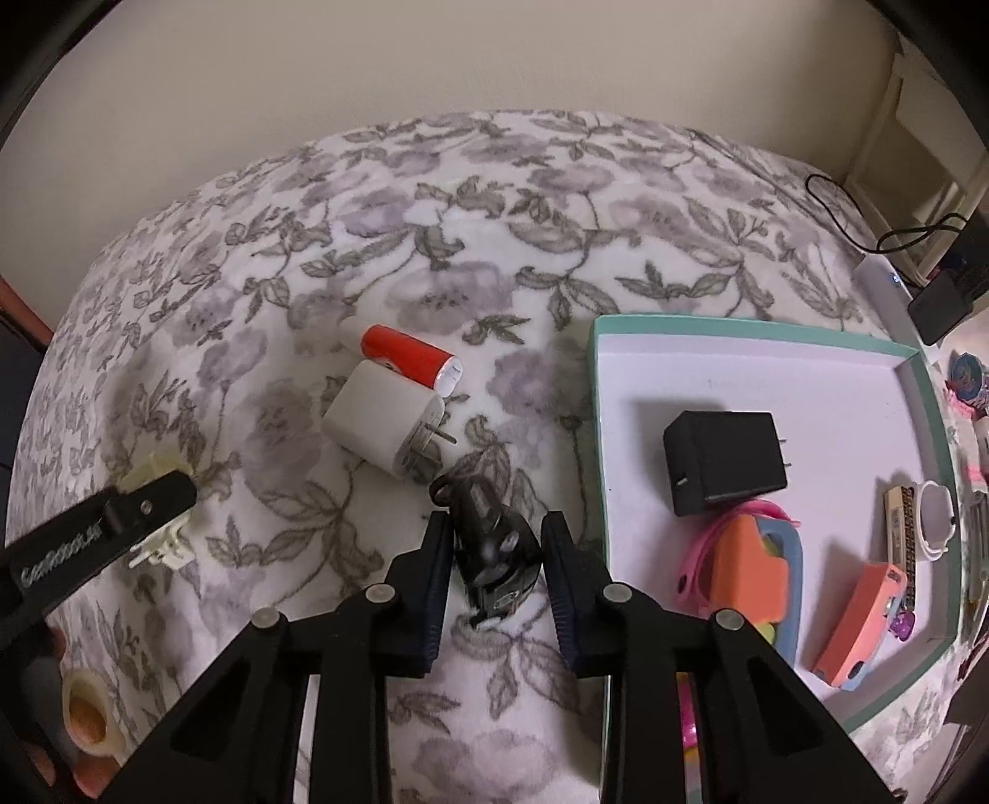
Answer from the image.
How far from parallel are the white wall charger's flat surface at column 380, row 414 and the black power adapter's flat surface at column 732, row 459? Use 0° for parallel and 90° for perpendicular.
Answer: 3°
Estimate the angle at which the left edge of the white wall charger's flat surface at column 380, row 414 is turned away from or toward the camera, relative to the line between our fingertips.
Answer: Away from the camera by 3°
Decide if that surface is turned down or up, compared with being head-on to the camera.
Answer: Up
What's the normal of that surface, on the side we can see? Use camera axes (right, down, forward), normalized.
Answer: x=-0.04, y=-0.41, z=-0.91
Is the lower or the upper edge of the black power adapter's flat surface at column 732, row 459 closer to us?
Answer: The lower edge
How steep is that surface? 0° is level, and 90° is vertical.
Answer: 5°
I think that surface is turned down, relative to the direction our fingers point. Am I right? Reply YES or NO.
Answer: NO
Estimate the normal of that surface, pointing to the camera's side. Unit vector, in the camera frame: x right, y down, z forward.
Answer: x=0.01, y=-0.41, z=-0.91
